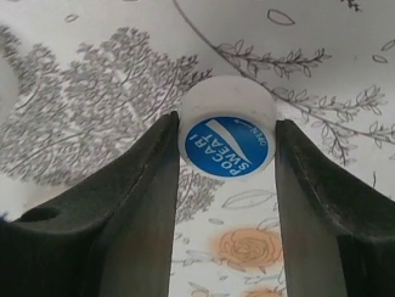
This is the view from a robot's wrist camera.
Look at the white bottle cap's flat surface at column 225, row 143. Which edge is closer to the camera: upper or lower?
Upper
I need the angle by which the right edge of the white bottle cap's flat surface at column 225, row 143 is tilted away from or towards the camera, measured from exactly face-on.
Towards by 1 degree
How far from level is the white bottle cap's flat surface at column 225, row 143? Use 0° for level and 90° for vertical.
5 degrees
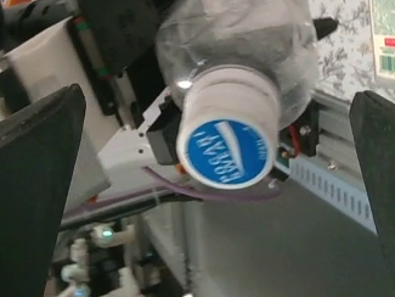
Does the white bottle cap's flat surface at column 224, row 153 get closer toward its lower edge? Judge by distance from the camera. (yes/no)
No
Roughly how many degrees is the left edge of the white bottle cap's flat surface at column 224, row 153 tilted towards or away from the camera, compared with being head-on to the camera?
Away by 8 degrees
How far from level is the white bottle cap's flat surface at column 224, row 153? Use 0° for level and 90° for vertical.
55 degrees
